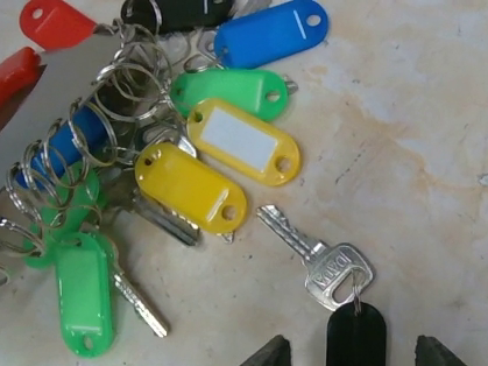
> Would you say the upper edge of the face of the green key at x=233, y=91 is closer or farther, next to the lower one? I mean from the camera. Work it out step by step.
Normal (right, down, forward): (-0.29, -0.31, -0.90)
Result: farther
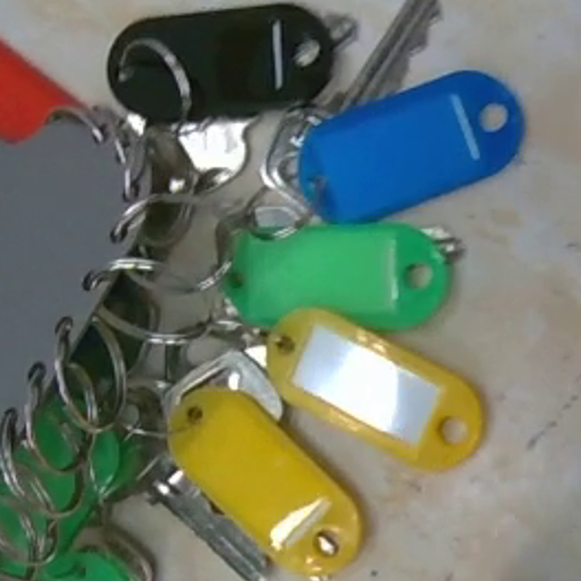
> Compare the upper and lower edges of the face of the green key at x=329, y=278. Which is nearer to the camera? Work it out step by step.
Normal (right, down, forward): (-0.34, -0.15, -0.93)
Result: the lower edge
